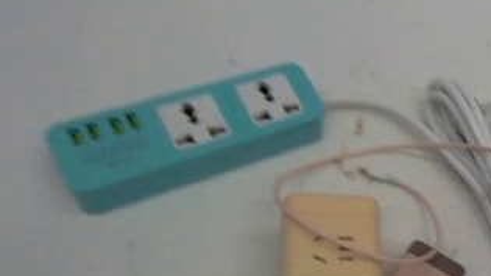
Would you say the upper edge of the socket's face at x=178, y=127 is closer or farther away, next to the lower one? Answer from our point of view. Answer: Farther away
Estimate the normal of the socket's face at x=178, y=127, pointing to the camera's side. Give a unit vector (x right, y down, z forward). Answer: [-0.03, -0.51, -0.86]
